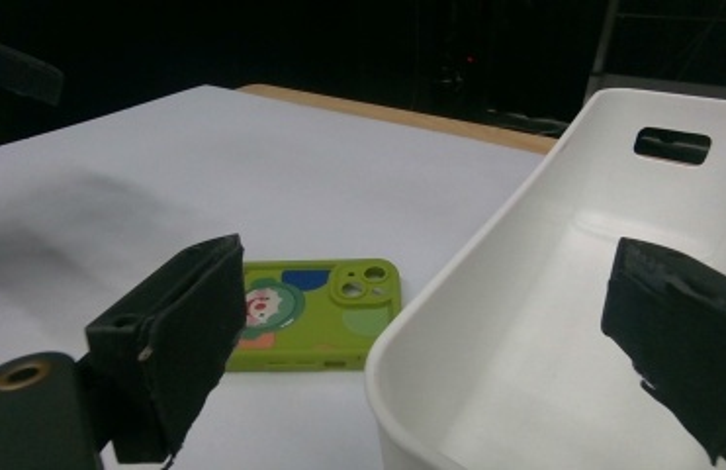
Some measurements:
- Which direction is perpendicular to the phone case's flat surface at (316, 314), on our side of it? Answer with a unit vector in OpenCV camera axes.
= [-0.06, -0.81, -0.59]
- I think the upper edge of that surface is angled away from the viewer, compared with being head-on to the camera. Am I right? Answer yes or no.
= yes
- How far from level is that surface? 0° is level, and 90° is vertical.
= 1°
